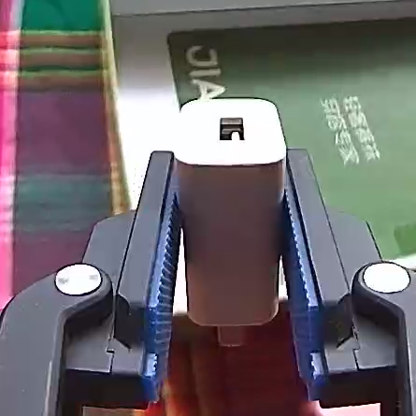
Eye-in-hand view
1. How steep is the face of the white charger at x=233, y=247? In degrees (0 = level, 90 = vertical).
61 deg
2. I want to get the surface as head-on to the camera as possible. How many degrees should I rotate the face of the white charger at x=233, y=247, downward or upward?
Turn it up by 39 deg
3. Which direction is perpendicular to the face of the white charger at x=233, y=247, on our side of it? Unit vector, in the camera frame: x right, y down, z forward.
[-0.03, 0.58, -0.82]
